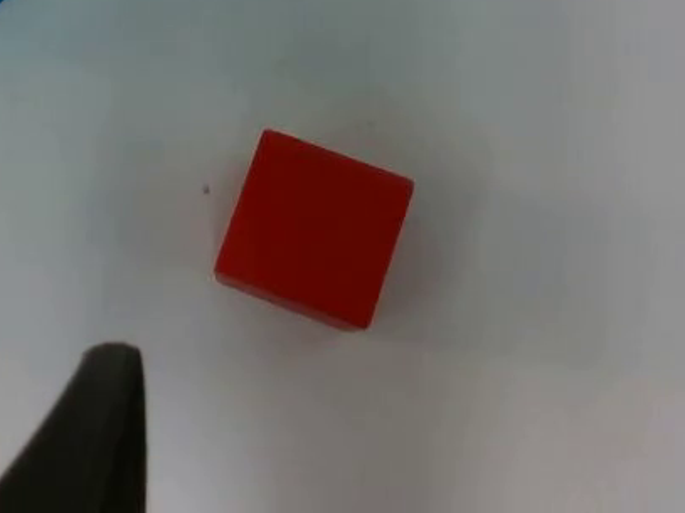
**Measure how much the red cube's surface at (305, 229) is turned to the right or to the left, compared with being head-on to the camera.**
3° to the right

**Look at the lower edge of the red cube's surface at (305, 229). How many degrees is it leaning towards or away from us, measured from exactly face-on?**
6° towards us

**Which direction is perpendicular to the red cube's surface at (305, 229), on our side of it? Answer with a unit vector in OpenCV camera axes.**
x=0.08, y=-0.08, z=-0.99

